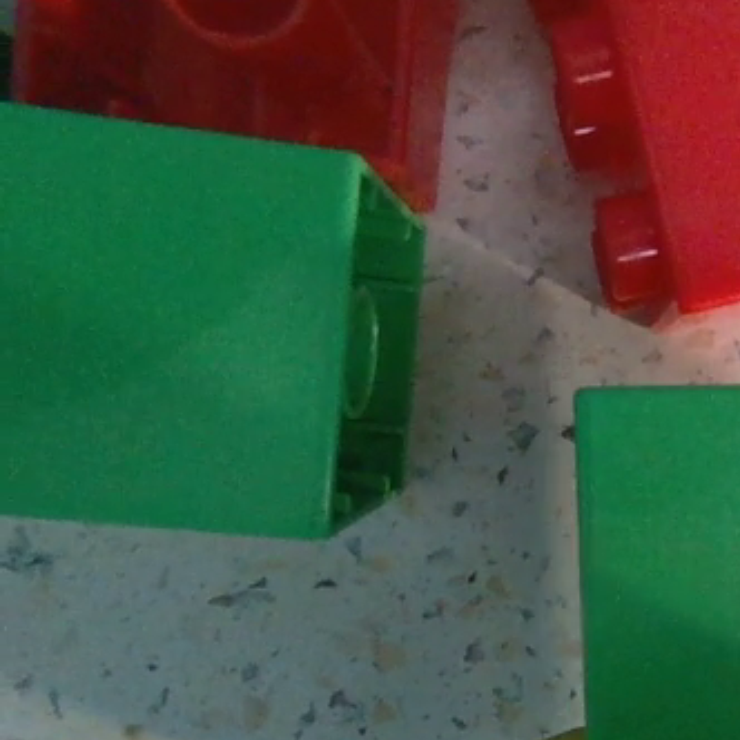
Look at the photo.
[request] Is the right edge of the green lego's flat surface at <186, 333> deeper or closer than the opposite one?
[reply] Closer
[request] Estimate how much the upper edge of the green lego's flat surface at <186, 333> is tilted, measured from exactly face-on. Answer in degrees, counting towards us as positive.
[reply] -3
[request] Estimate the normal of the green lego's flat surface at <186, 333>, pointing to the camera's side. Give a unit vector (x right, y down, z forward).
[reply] x=-0.23, y=-0.02, z=-0.97
